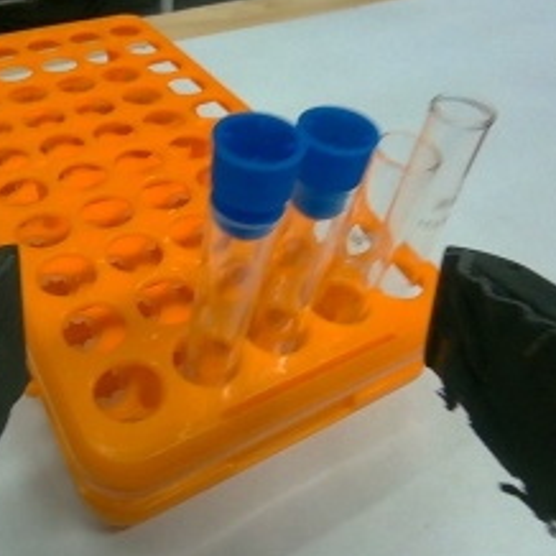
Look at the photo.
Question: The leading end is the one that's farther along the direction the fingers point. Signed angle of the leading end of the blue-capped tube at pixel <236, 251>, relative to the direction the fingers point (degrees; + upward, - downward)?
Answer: -58

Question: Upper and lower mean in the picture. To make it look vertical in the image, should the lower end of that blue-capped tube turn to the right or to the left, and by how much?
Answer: turn it right by 13°

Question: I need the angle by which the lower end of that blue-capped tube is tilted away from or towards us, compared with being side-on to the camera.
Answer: away by 51°

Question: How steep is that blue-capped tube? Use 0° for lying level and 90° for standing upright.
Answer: 85°

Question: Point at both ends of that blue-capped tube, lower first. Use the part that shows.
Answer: <206, 385> and <266, 114>

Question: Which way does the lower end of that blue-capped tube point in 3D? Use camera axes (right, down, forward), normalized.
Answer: [-0.20, 0.62, 0.76]

